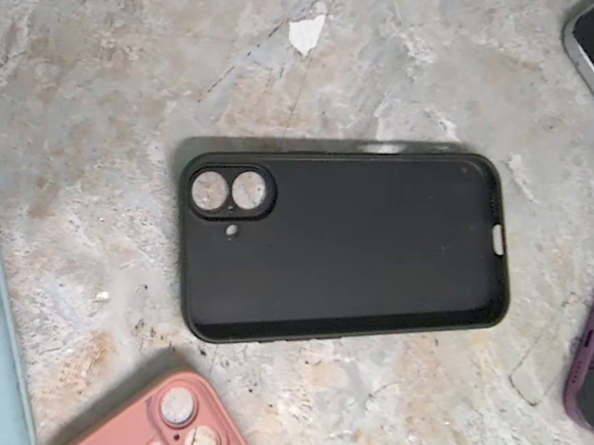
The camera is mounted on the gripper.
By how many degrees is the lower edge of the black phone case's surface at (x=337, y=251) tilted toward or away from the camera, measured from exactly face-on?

4° toward

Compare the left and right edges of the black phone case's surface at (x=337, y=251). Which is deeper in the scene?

right

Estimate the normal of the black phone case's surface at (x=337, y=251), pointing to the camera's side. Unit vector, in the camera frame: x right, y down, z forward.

[0.37, -0.11, -0.92]

